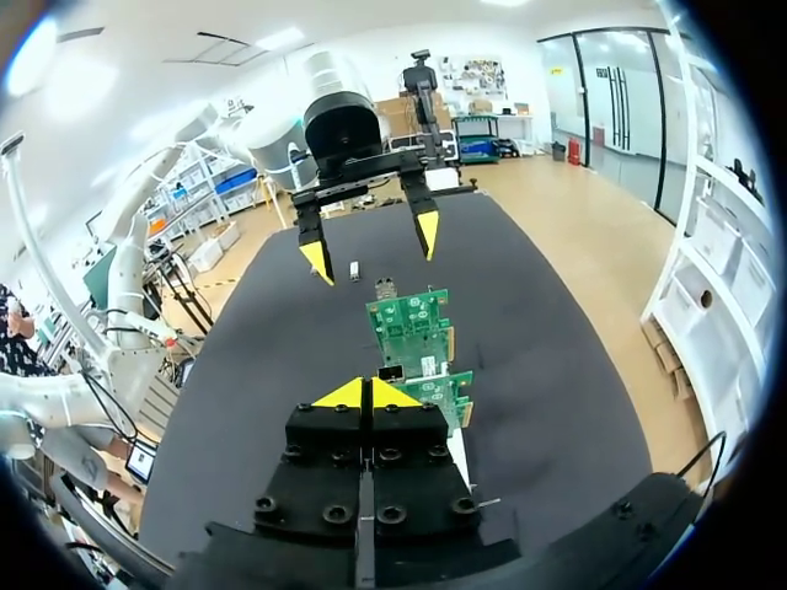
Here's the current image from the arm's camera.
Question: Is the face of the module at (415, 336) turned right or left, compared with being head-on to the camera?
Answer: Right

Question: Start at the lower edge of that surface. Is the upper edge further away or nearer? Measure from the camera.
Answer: Nearer

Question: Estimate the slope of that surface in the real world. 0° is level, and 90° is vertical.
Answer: 88 deg

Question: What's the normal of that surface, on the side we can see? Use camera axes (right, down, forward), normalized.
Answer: x=0.07, y=0.62, z=-0.78

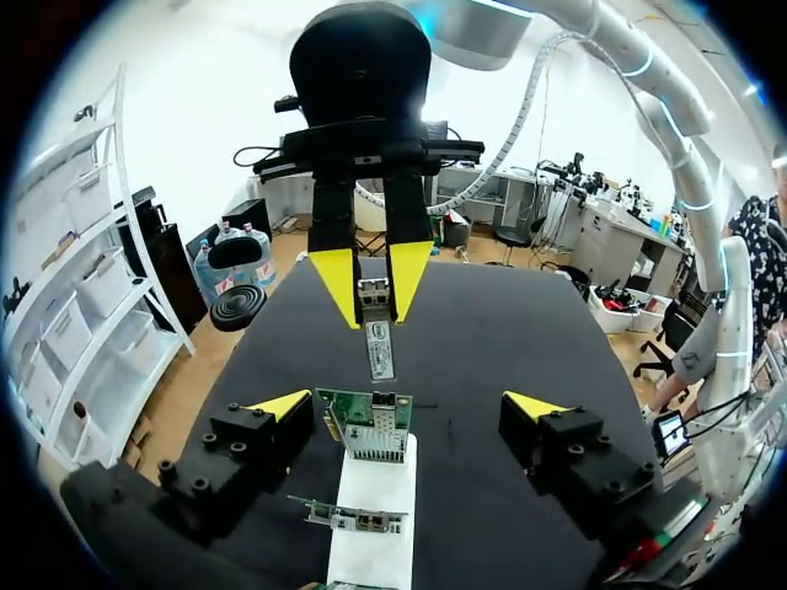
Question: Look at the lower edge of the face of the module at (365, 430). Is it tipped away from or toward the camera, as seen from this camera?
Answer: Away

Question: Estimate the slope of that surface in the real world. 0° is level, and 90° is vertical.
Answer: 86 deg

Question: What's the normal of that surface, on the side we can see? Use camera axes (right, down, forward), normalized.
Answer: x=-0.12, y=0.54, z=-0.83

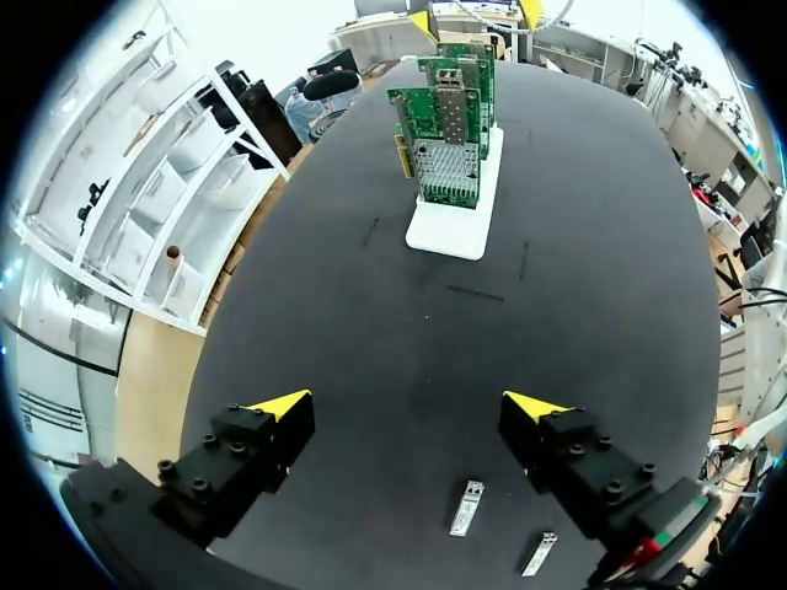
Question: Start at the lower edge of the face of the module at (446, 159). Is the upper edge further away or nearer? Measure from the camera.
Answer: Nearer

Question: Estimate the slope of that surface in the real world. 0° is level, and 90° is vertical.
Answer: 89 deg

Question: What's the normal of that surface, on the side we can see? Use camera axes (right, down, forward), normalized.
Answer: x=-0.25, y=0.91, z=-0.33

